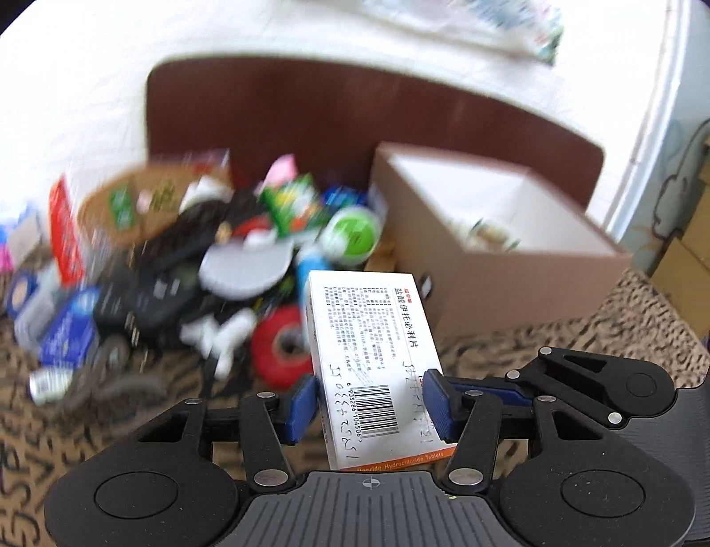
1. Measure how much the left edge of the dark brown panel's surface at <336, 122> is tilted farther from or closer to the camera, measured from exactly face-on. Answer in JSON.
{"direction": "closer", "degrees": 10}
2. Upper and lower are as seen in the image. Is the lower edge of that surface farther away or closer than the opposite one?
Farther away.
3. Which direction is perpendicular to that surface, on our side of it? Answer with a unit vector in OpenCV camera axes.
[0.23, 0.56, -0.80]
